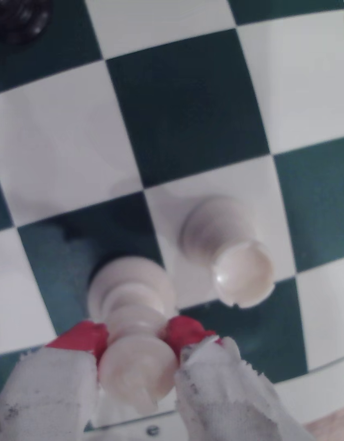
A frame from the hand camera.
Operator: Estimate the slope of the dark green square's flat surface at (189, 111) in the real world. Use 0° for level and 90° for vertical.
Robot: 0 deg.
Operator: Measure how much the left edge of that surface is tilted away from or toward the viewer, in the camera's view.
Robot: 7 deg toward.
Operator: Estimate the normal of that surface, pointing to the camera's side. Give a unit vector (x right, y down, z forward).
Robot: (0.09, 0.25, -0.96)
